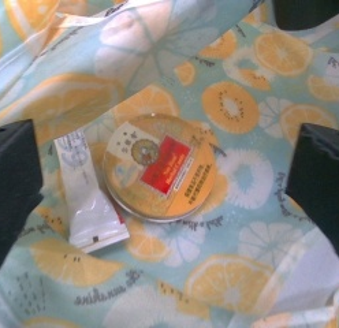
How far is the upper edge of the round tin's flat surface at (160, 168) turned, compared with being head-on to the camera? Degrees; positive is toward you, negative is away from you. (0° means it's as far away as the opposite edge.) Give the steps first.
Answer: Normal (right, down, forward): x=0.22, y=-0.39, z=-0.90
Result: -22
